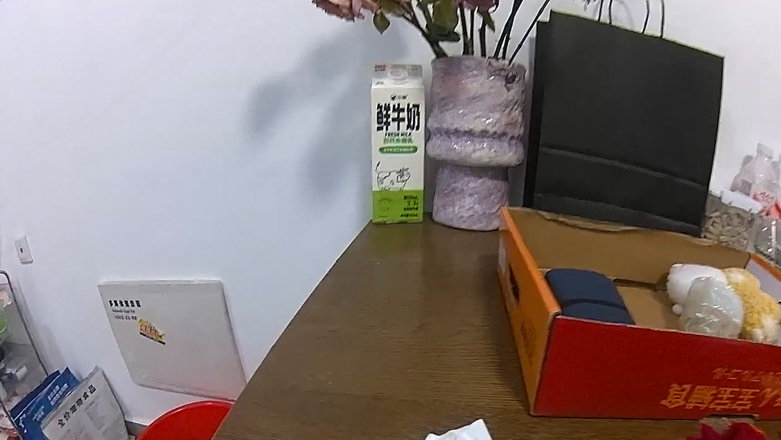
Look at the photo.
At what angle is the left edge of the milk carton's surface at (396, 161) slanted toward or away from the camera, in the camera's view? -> toward by 3 deg
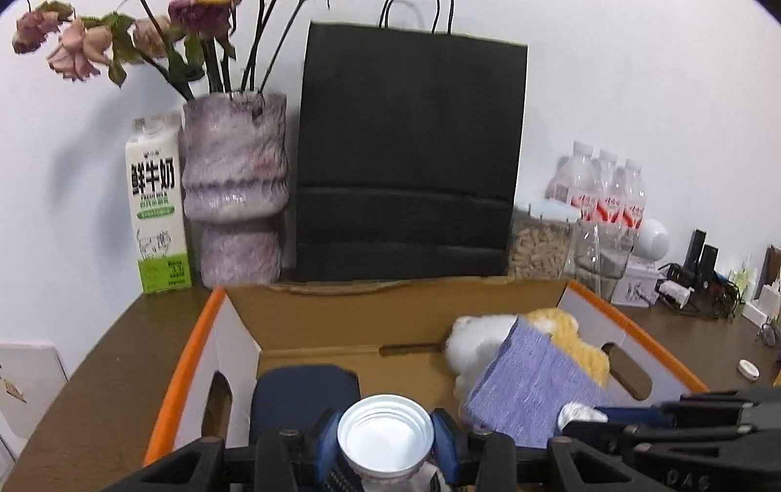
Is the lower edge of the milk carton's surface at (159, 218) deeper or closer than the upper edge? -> deeper
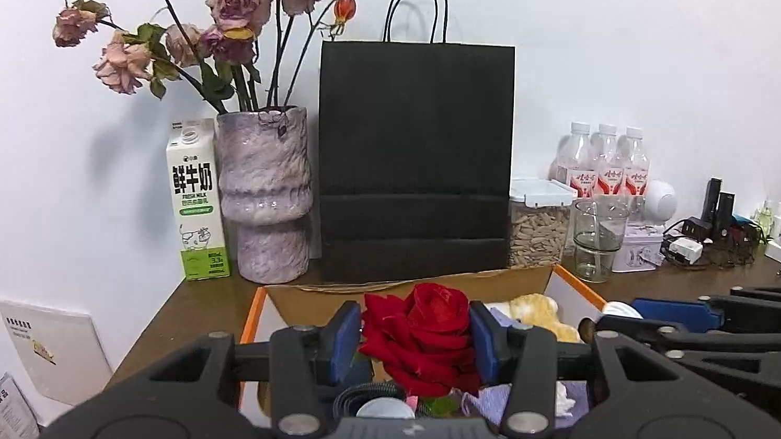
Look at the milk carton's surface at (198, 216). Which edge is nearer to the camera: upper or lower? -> upper
